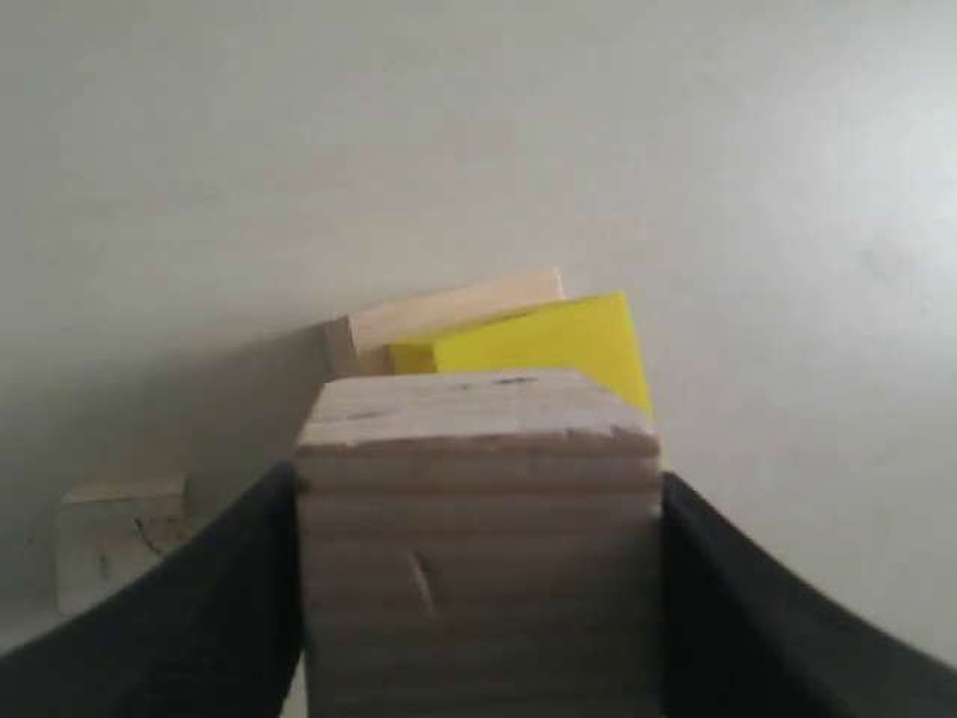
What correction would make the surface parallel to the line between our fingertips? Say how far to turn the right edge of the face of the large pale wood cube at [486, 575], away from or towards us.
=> turn it towards us by 6°
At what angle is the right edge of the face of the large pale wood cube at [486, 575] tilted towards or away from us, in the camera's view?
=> away from us by 8°
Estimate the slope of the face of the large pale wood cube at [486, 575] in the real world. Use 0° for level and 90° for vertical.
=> 15°
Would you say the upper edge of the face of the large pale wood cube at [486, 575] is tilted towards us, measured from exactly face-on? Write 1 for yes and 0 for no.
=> 1
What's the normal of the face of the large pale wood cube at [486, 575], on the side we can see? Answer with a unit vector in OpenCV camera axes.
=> x=0.12, y=0.15, z=-0.98
